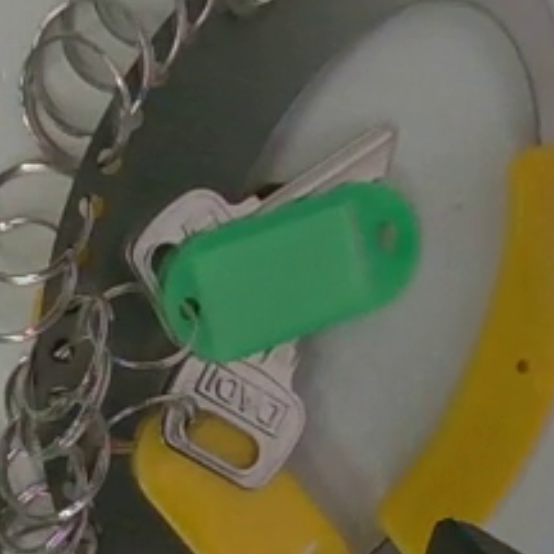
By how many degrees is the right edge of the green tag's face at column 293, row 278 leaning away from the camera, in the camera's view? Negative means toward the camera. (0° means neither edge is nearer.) 26
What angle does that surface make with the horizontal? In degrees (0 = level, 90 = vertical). 16°
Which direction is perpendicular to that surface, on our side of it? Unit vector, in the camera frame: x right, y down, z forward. [0.43, -0.01, -0.90]
